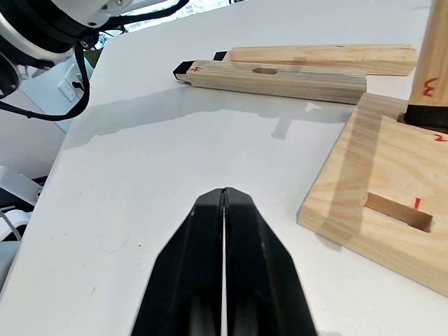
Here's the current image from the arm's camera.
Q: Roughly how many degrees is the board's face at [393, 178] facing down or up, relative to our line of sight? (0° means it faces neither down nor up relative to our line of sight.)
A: up by 35°
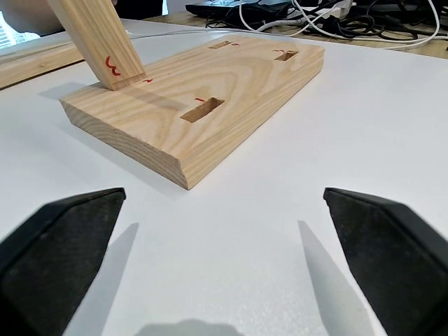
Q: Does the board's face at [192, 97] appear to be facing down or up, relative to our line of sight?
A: up
